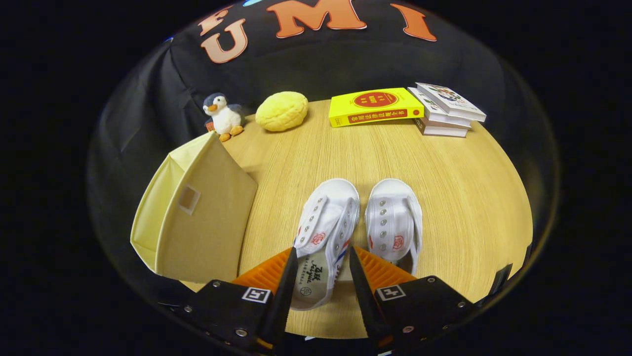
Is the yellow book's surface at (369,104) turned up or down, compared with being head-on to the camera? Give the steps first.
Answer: Normal (right, down, forward): [-0.36, -0.57, -0.74]
Result: up
